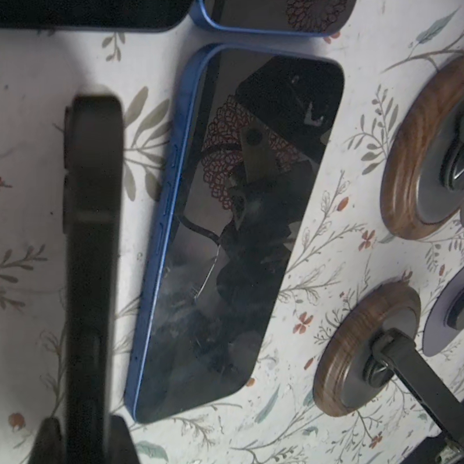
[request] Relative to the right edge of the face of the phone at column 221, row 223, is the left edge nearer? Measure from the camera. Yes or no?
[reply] yes
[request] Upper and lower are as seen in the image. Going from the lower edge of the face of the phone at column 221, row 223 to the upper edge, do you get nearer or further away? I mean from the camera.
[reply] nearer
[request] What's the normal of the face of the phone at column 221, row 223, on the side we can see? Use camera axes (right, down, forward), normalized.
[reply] x=0.67, y=0.40, z=-0.62
